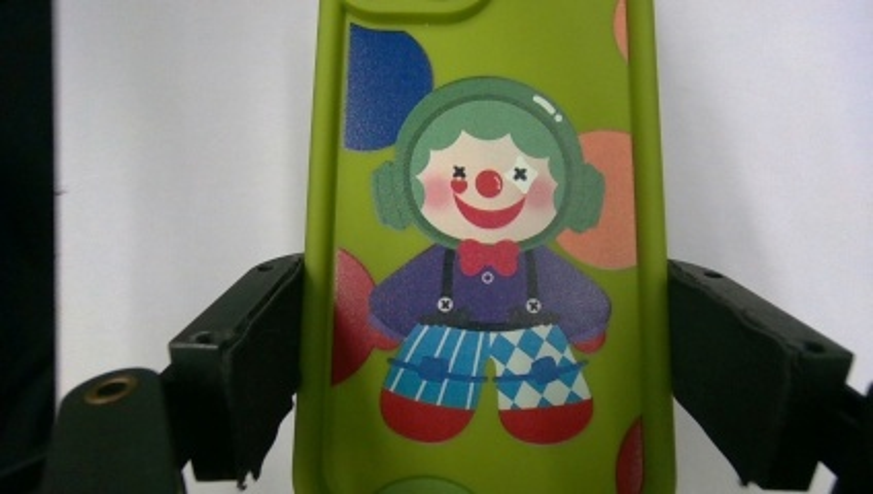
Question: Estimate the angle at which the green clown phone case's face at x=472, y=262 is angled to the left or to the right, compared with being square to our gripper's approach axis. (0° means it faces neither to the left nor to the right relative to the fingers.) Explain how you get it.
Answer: Normal (right, down, forward): x=-0.04, y=-0.13, z=-0.99
Fingers: x=0.00, y=-0.31, z=0.95
Result: left by 3 degrees

